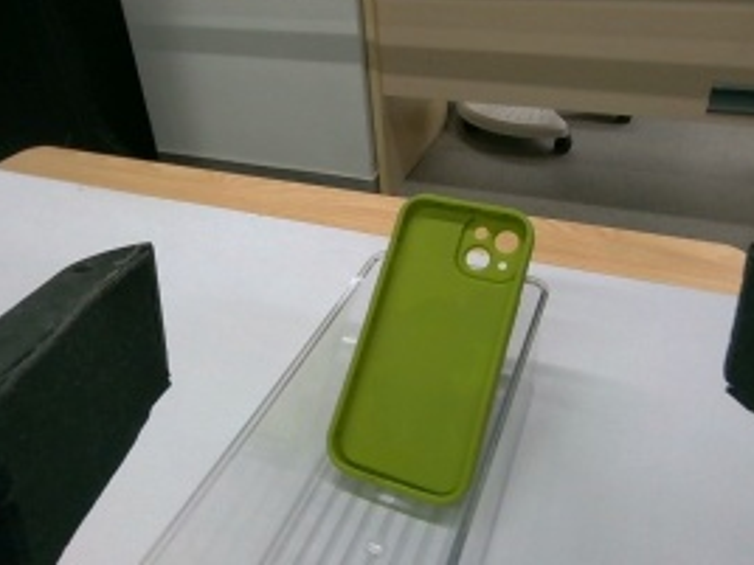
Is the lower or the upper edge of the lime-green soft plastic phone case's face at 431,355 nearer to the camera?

the lower edge

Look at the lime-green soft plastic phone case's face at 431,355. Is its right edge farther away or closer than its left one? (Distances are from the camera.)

closer

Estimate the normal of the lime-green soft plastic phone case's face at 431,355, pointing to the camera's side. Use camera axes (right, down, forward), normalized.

[-0.27, -0.29, -0.92]

